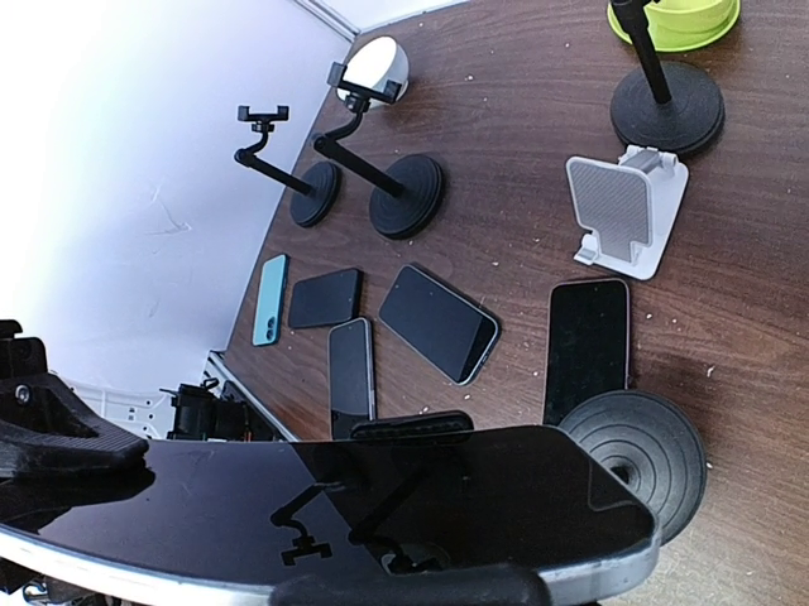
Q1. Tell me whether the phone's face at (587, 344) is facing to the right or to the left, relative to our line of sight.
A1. Left

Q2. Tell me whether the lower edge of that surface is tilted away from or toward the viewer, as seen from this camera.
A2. Toward

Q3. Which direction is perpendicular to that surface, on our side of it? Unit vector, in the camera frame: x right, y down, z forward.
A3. [-0.66, -0.22, -0.72]

